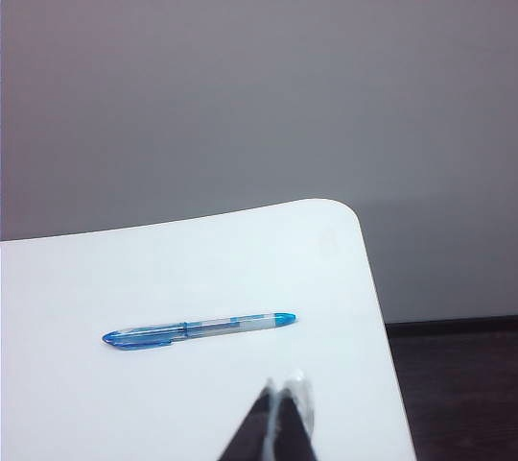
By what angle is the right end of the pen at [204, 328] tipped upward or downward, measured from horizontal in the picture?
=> 8 degrees upward
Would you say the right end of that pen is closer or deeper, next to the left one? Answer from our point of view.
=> closer
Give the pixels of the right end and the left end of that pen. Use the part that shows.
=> [295, 316] and [102, 342]
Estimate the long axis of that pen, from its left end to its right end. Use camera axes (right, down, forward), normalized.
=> (0.99, -0.12, -0.07)
